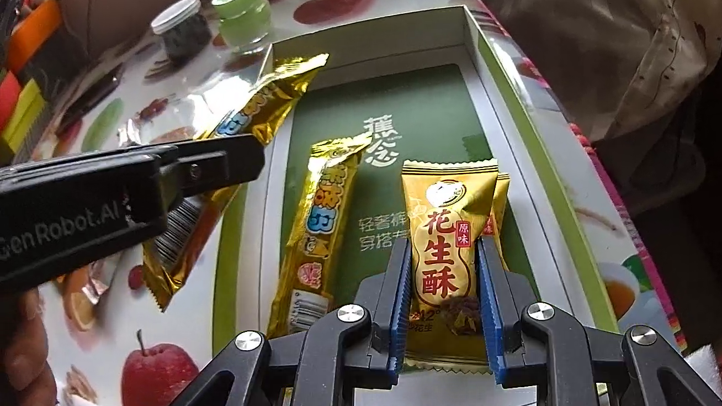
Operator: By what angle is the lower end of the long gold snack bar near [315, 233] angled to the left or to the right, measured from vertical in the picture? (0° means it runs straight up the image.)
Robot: 14 degrees left
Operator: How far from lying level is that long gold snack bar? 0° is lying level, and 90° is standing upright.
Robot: 1 degree
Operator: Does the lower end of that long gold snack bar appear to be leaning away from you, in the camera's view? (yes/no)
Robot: No
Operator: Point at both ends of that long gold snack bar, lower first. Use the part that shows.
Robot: [292, 344] and [346, 124]
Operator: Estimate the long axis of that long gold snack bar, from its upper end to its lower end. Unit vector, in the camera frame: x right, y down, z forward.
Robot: (-0.18, 0.84, -0.52)
